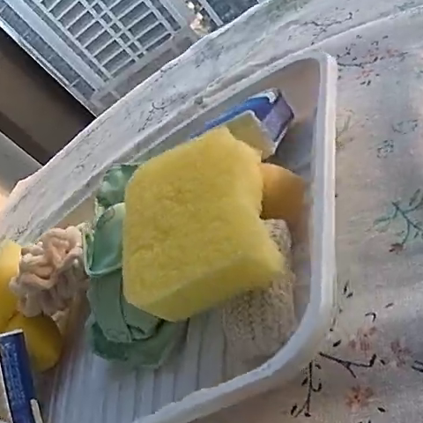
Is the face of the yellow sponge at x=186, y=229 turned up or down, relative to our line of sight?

up

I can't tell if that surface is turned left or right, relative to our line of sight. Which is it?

left

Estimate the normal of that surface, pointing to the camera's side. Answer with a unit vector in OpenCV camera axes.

[-0.51, -0.46, -0.72]

